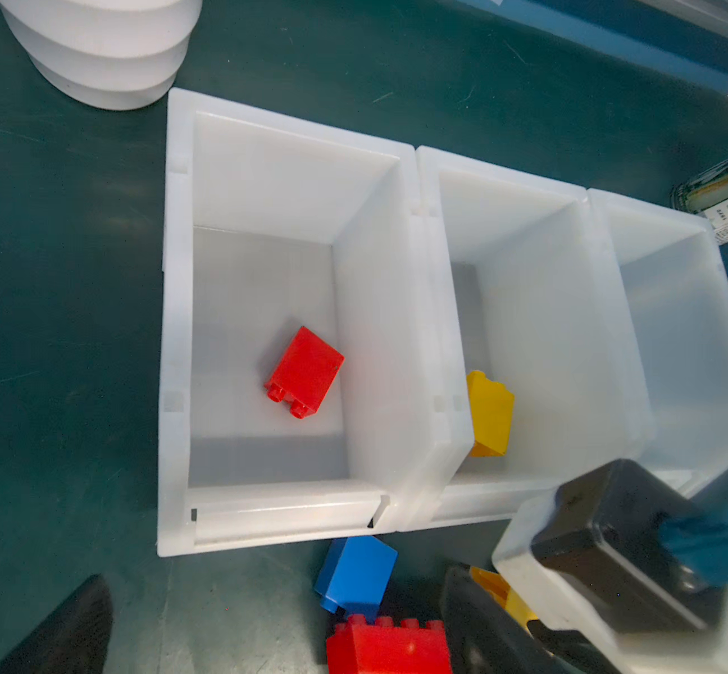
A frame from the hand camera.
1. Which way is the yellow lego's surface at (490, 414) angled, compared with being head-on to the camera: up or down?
up
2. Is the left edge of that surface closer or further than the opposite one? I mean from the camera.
closer
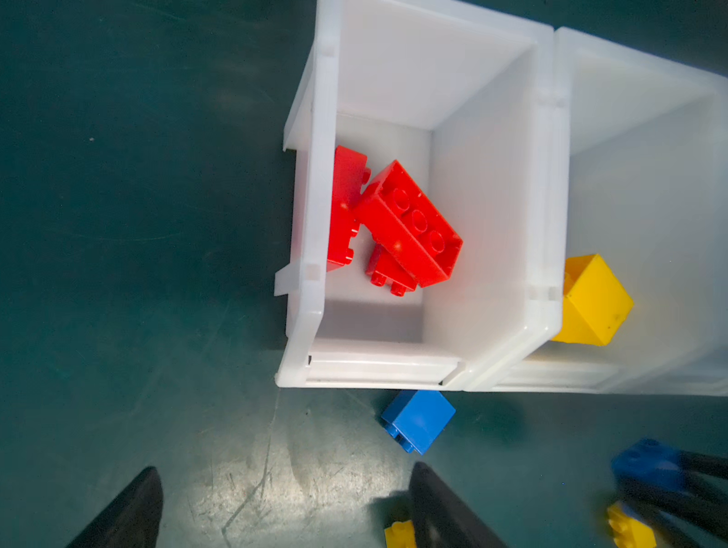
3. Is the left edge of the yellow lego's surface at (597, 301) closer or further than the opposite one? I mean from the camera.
closer
